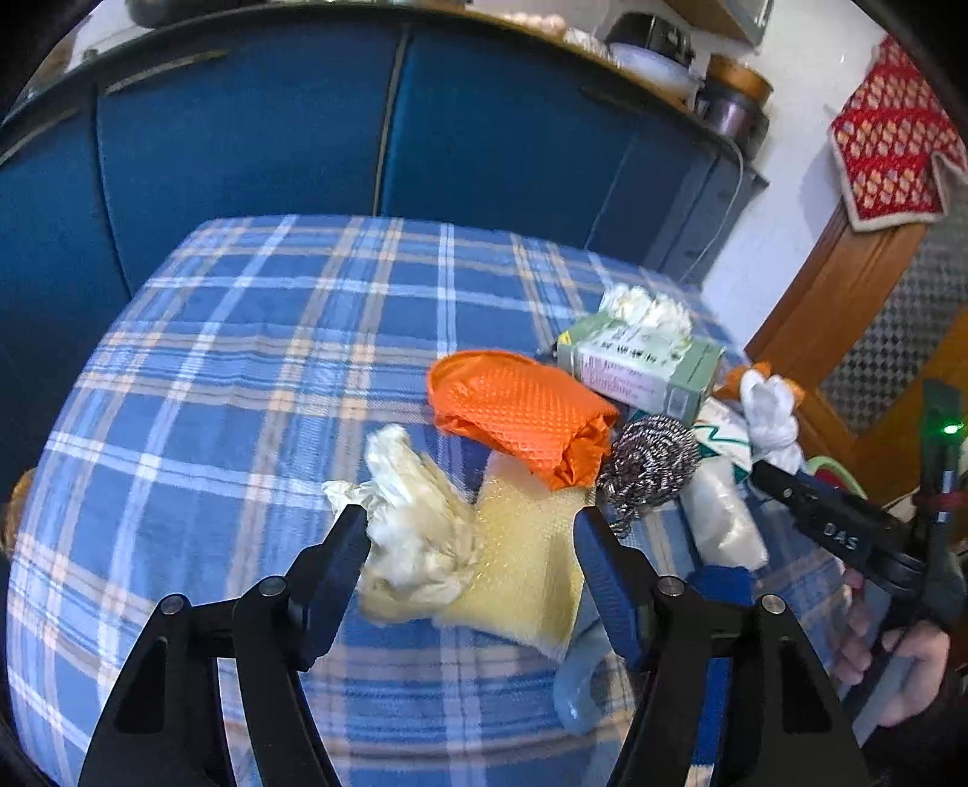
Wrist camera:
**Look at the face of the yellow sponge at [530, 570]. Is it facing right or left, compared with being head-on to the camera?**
right

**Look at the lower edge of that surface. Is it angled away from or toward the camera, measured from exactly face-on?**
toward the camera

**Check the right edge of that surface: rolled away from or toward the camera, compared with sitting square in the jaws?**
away from the camera

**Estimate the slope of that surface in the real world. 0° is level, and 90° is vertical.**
5°

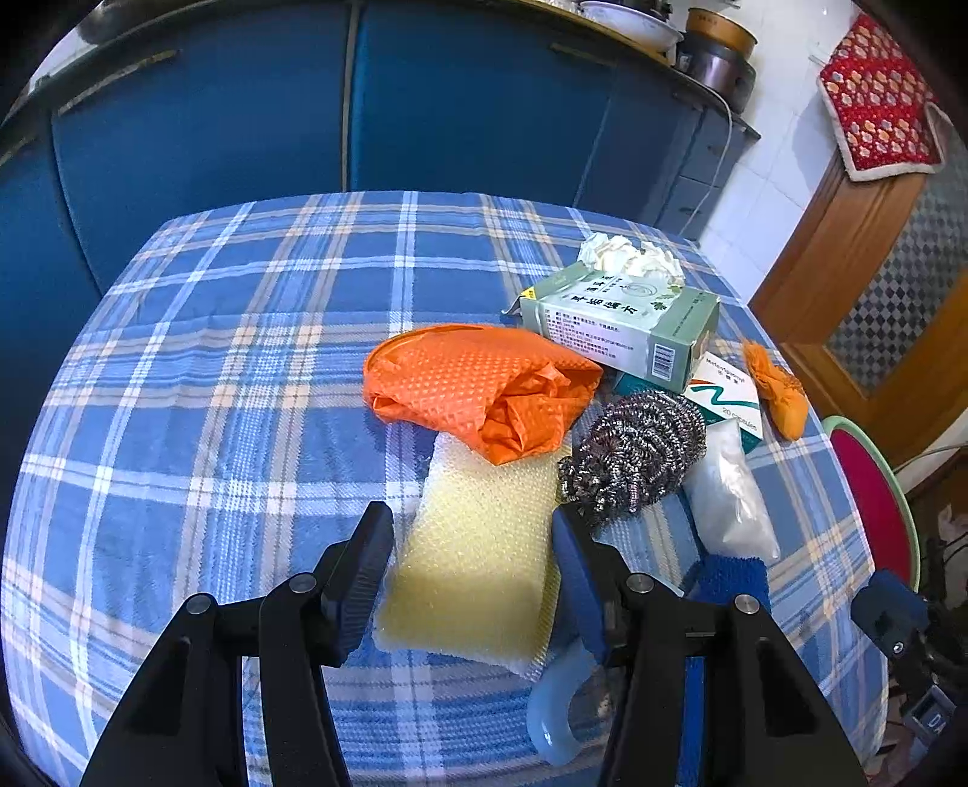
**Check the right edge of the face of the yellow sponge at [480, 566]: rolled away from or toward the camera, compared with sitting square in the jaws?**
away from the camera

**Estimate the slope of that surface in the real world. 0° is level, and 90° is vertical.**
6°

